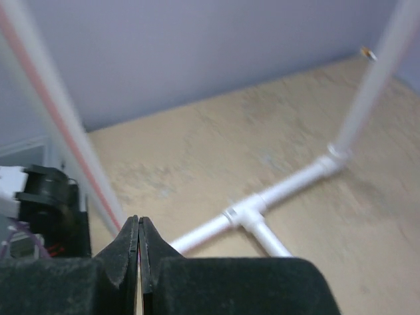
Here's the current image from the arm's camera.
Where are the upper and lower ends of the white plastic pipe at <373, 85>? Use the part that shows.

<416, 0> and <339, 153>

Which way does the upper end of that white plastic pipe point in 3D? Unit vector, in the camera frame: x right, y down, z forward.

x=-0.04, y=-0.61, z=-0.79

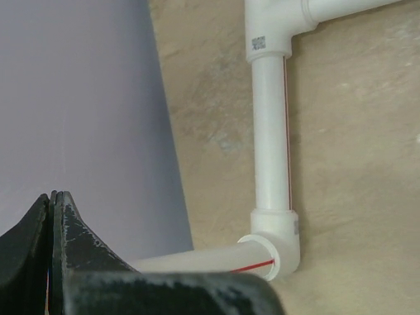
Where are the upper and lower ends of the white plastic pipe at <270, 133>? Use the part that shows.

<268, 56> and <272, 209>

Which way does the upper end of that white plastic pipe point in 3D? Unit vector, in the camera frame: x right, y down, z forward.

x=0.00, y=-1.00, z=0.04

